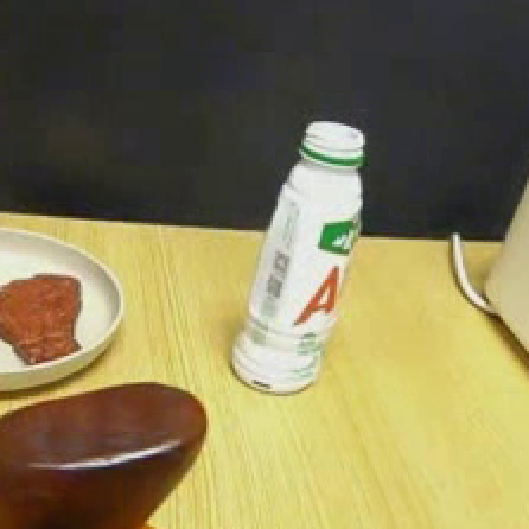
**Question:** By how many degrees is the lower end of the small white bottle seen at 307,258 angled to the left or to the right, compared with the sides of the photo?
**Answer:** 14° left.

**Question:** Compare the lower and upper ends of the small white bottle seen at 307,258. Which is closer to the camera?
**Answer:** Upper.

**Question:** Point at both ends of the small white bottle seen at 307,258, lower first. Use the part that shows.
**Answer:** 269,391 and 336,122

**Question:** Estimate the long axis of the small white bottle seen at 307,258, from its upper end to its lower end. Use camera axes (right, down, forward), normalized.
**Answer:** x=-0.19, y=0.92, z=0.35

